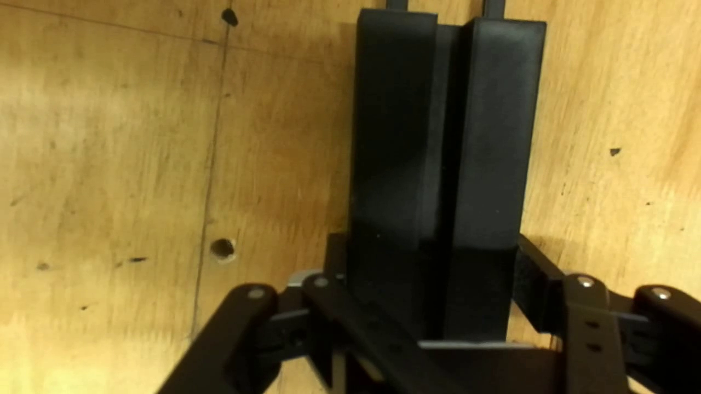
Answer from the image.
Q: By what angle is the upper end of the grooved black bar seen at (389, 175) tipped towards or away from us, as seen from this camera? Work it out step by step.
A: Ends: upper (395, 8); lower (382, 333)
Axis, lower to upper (right, down, forward): x=0.02, y=-0.98, z=-0.21
Result: 10° towards us.
